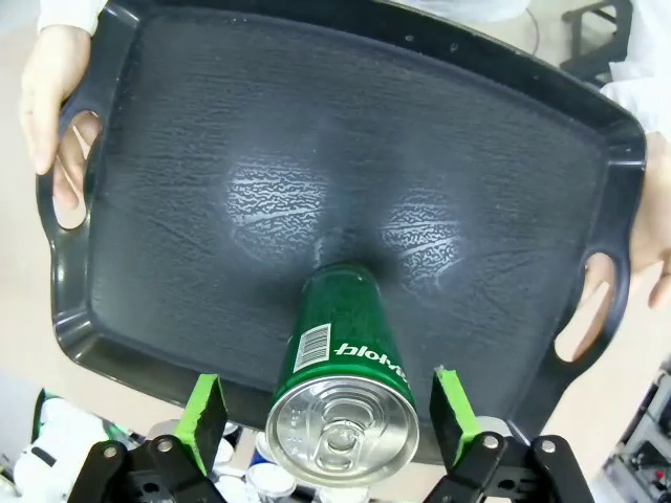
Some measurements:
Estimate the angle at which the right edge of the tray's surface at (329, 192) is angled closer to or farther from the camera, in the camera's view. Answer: 2° closer
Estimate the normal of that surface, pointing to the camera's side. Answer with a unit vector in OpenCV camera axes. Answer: [-0.03, 0.23, -0.97]
